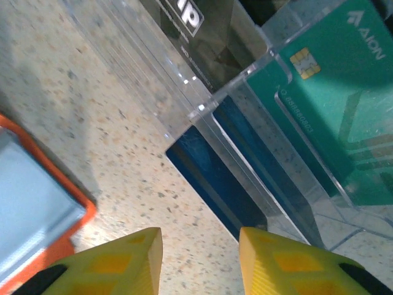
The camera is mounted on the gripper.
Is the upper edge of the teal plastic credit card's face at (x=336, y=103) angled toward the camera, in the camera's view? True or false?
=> True.
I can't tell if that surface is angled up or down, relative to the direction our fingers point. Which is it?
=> Down.
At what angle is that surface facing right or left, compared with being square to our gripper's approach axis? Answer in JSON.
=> {"direction": "left", "degrees": 40}
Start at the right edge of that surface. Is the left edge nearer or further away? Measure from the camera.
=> Further away.
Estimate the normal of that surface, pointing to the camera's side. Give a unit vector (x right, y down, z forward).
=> x=-0.62, y=0.60, z=-0.51
